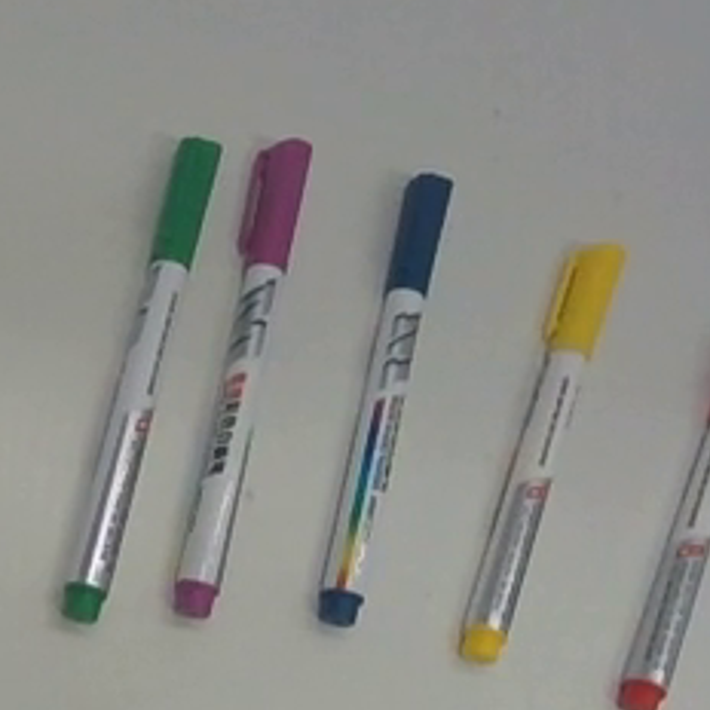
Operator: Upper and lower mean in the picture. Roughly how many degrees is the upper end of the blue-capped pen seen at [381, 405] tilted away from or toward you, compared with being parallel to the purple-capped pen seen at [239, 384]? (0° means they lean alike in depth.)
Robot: 0 deg.
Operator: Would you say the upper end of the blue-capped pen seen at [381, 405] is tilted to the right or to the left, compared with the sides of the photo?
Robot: To the right.
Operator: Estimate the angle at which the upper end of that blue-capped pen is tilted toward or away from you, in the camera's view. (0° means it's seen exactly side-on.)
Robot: 25 deg away from me.
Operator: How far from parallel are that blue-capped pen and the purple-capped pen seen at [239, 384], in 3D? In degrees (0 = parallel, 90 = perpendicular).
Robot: 2 deg.
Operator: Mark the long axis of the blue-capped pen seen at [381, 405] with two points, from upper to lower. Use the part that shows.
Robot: [429, 175] and [335, 625]
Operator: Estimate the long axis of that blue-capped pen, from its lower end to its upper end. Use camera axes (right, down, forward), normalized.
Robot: (0.16, -0.88, 0.44)
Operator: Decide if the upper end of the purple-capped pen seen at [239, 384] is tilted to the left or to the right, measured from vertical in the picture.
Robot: To the right.
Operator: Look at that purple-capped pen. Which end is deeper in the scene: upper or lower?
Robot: The upper end.
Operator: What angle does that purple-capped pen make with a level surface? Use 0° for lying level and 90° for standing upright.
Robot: 1 deg.
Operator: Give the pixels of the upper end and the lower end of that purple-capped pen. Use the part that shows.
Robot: [286, 138] and [193, 617]
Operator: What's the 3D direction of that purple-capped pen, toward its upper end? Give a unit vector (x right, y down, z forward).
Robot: (0.12, -0.89, 0.43)
